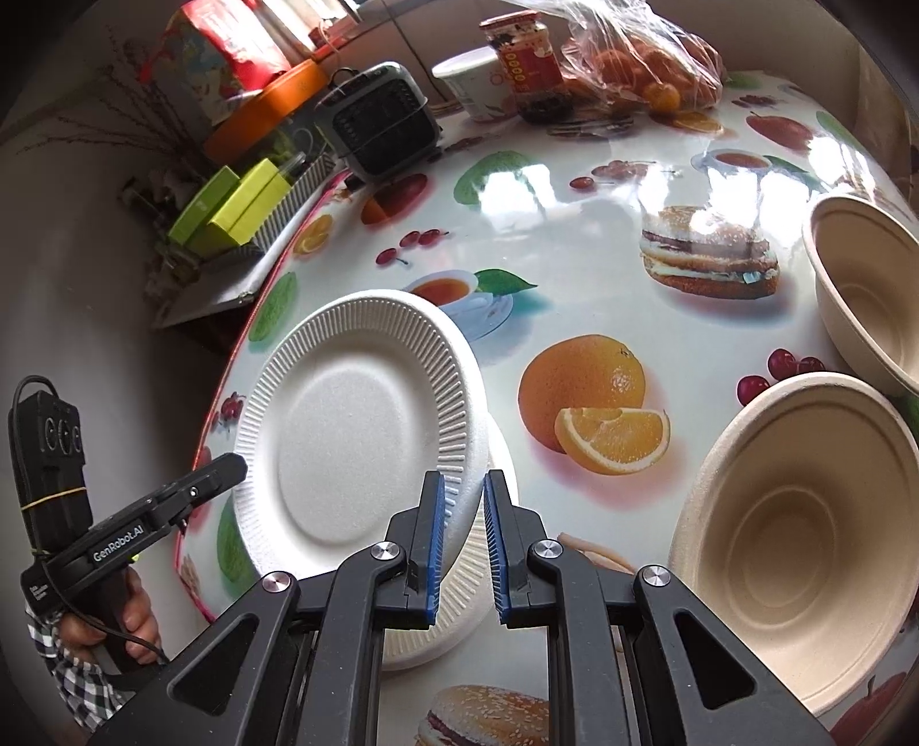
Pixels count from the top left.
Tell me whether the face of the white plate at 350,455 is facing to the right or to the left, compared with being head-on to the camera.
Left.

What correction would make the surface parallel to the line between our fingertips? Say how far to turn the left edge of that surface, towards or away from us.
Turn it towards us by 25 degrees.

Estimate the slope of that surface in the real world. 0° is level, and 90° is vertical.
6 degrees.

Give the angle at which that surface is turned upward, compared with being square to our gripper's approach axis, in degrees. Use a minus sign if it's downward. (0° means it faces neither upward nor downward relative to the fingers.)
34

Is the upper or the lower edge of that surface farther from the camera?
Upper.

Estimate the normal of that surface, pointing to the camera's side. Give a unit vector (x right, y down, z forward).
[-0.41, -0.34, -0.84]

